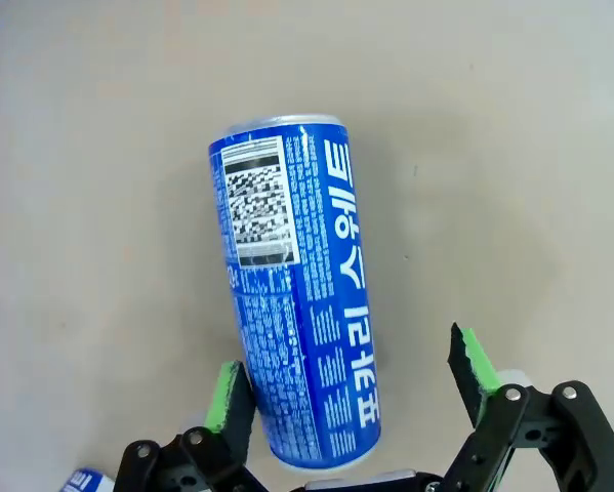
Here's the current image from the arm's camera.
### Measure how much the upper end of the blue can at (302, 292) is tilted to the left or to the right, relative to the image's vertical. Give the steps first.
Ends: upper (275, 117); lower (334, 467)
Result: left by 10°

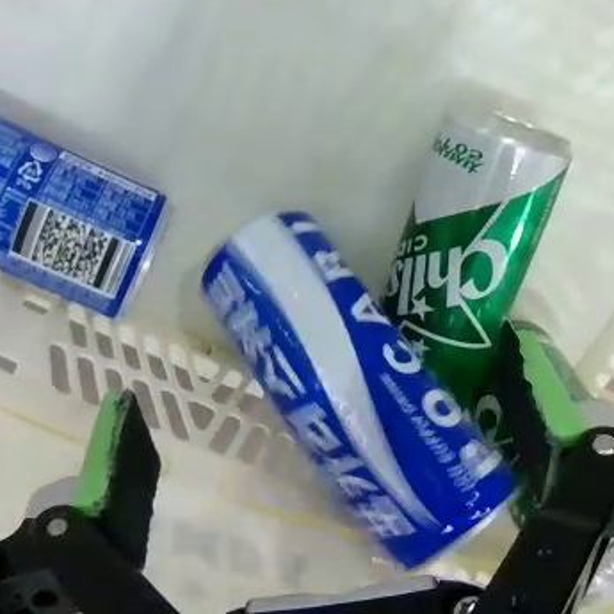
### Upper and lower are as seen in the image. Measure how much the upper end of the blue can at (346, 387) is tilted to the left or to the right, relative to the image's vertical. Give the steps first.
Ends: upper (241, 230); lower (454, 543)
Result: left by 34°

